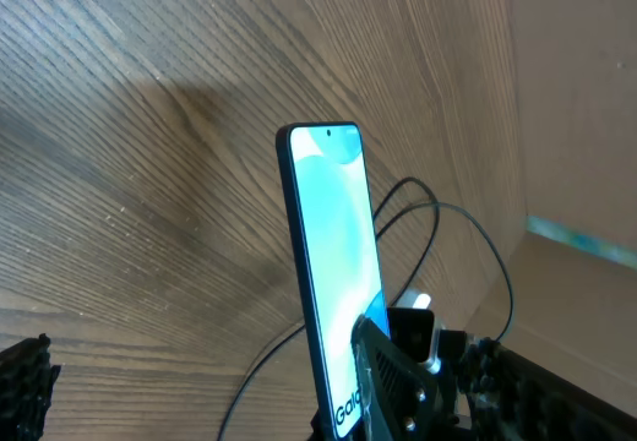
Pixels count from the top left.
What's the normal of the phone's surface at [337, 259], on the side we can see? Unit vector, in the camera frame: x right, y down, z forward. (0.83, -0.05, -0.56)
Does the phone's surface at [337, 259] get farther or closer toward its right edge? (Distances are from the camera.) farther
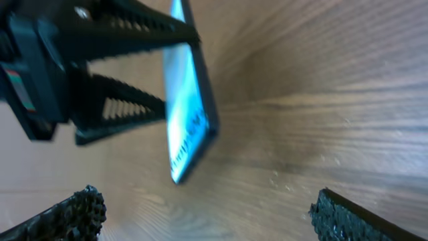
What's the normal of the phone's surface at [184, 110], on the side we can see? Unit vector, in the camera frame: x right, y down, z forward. (-0.91, -0.07, -0.41)
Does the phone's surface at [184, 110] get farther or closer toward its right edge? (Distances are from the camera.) closer
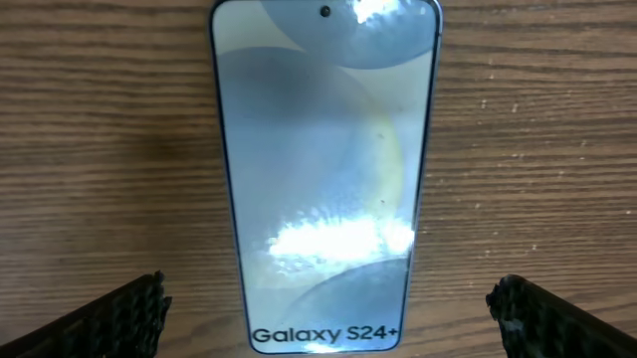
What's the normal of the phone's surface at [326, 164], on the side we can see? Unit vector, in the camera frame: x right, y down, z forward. (0.02, 0.38, -0.92)
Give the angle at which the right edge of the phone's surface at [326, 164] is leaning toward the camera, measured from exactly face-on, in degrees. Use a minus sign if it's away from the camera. -3
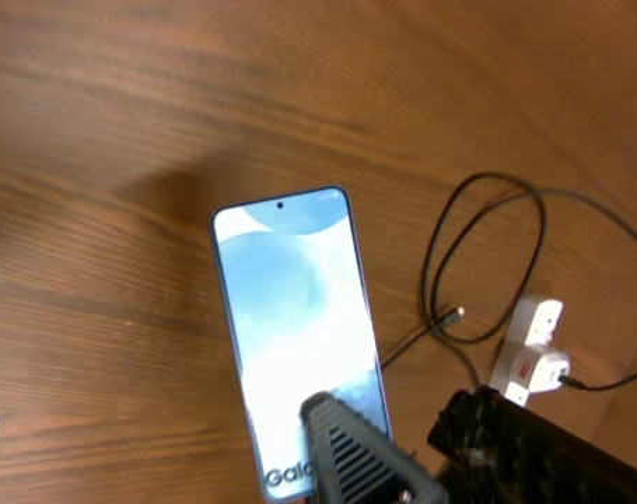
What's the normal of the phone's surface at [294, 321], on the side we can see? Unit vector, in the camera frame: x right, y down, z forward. (0.36, 0.02, -0.93)
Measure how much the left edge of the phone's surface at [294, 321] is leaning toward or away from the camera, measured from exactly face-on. 18° toward the camera
